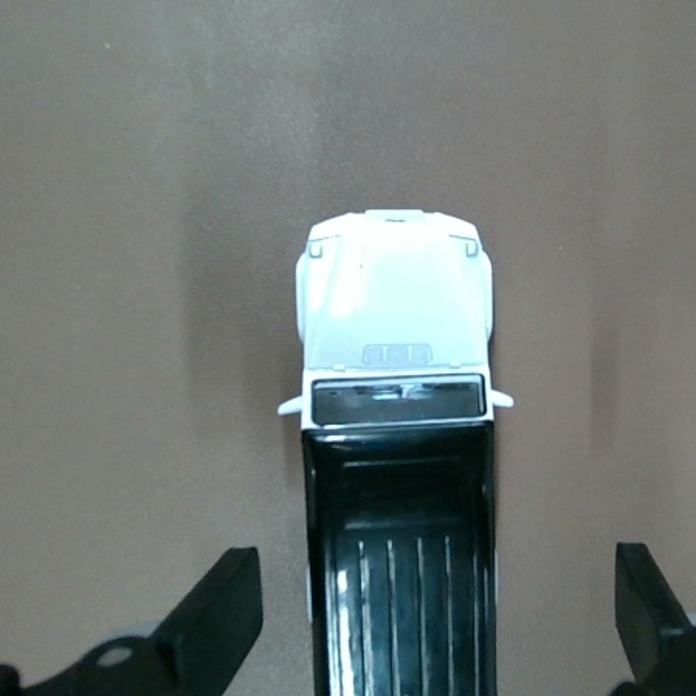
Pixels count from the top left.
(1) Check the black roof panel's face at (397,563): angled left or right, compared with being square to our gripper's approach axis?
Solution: Right.
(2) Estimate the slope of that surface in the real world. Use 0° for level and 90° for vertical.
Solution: 2°.
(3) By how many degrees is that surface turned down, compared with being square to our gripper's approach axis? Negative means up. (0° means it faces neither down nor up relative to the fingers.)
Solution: -2
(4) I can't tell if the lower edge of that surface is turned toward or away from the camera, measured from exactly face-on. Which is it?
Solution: Away.
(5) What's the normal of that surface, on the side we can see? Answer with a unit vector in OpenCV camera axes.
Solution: [-0.07, 0.08, -0.99]
